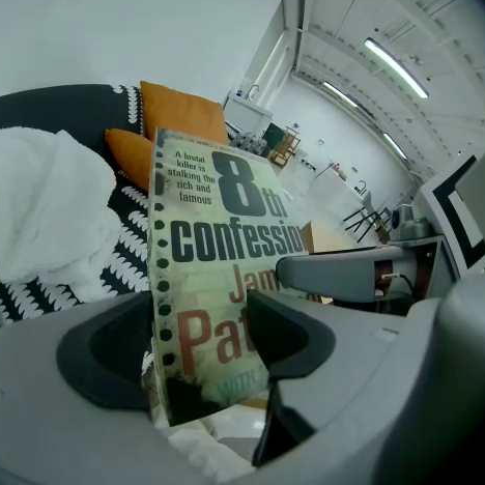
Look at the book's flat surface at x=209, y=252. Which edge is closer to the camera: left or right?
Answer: left
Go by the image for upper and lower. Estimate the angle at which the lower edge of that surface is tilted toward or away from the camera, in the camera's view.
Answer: toward by 17°
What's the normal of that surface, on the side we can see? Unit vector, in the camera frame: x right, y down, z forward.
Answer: [0.58, -0.33, -0.74]
